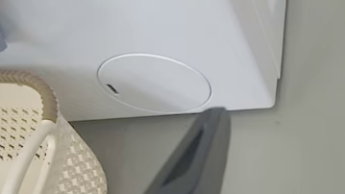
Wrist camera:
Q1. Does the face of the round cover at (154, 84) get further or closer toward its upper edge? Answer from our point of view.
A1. Closer

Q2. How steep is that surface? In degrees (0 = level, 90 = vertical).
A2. 89 degrees

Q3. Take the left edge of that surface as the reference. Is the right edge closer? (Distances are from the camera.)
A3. Yep

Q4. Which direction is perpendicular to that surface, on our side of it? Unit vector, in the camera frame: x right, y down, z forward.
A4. [-0.17, 0.85, -0.49]

